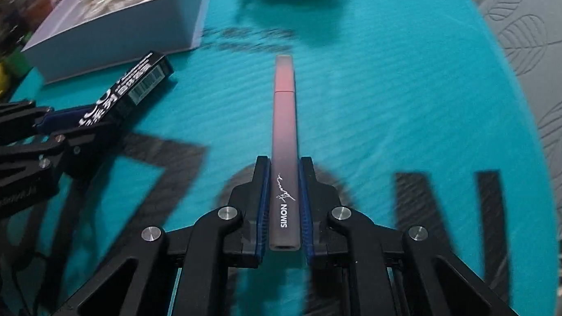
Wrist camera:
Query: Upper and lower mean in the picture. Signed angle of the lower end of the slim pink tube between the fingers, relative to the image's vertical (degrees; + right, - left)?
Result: 0
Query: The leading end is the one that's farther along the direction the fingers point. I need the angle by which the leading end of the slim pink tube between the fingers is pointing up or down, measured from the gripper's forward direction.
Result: up by 26°
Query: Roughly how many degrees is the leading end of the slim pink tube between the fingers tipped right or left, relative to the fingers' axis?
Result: 0°
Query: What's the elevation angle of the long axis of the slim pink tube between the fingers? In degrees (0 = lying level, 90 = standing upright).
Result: 11°
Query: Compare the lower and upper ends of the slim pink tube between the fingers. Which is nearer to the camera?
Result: the lower end
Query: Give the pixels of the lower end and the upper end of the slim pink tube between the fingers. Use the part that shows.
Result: 283,250 and 285,55
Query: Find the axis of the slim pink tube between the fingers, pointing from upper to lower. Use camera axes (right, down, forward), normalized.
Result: [-0.01, 0.81, -0.58]
